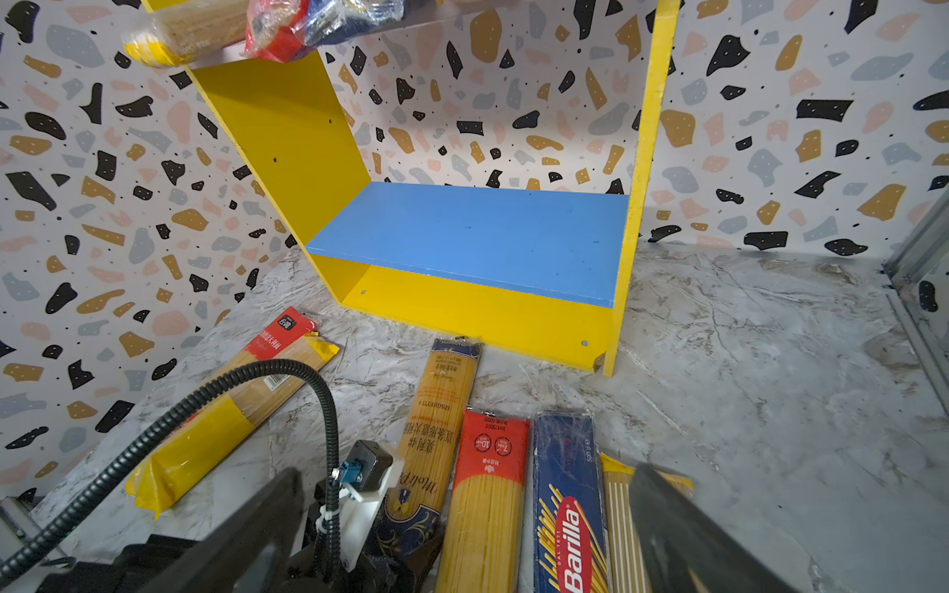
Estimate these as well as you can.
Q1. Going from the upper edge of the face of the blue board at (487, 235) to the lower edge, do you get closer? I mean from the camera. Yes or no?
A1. yes

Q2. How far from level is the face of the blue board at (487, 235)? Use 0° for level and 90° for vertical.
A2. 0 degrees

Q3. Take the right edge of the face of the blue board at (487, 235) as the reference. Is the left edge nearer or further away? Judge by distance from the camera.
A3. further away

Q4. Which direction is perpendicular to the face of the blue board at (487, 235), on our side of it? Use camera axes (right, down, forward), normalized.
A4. x=-0.18, y=-0.68, z=-0.71

